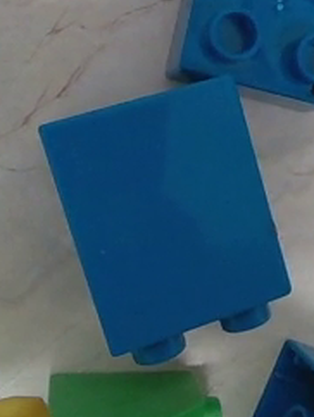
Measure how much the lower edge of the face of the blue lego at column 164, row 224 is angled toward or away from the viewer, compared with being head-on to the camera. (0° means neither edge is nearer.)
away from the viewer by 7 degrees
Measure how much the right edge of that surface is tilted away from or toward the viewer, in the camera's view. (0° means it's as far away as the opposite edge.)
away from the viewer by 6 degrees
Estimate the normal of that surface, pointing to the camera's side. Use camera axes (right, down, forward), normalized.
x=0.10, y=0.09, z=-0.99
